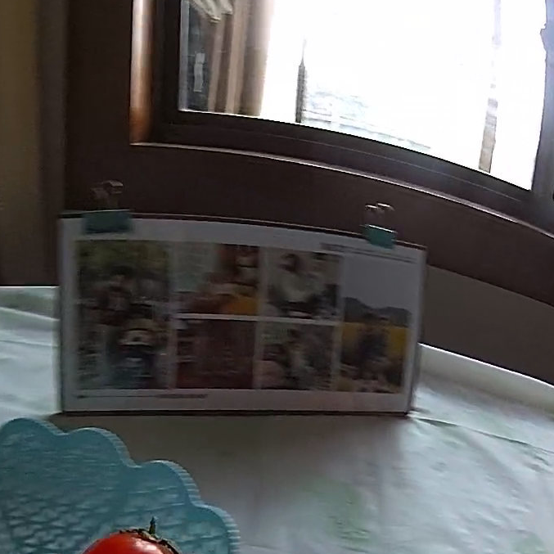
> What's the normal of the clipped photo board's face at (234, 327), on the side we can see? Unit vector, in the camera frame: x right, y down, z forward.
x=0.35, y=0.01, z=-0.94
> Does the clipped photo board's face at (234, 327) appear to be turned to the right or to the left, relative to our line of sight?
Right
